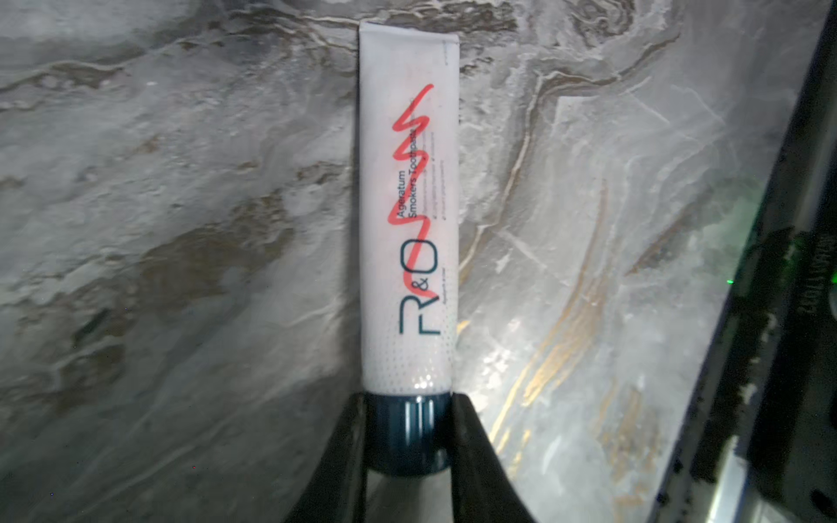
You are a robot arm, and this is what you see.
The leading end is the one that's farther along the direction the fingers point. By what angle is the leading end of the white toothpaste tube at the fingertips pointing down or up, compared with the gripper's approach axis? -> 47 deg up.
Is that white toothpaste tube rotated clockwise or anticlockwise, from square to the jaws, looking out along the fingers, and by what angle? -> 0 deg.
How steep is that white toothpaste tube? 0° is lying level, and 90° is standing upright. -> 3 deg.
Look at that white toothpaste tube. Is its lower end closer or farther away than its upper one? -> Closer.
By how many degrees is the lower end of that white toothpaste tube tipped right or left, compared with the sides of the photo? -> 0 deg.
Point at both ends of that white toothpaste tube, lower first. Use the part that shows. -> <407, 475> and <408, 23>
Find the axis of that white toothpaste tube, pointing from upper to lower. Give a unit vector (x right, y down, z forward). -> [0.01, 0.97, -0.25]
